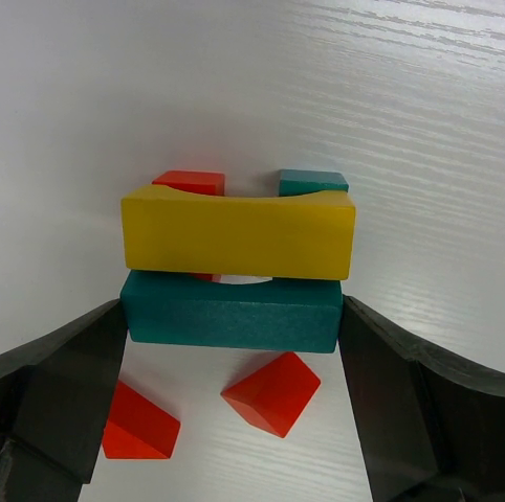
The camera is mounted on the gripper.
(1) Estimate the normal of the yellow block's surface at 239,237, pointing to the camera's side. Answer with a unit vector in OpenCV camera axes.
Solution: [-0.07, 0.33, -0.94]
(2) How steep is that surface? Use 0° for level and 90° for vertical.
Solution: 2 degrees
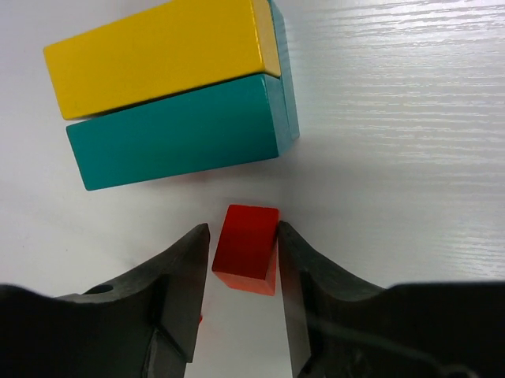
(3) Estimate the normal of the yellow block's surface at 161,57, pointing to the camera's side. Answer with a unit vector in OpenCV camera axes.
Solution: [-0.27, 0.24, -0.93]
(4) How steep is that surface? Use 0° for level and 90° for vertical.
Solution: 0 degrees
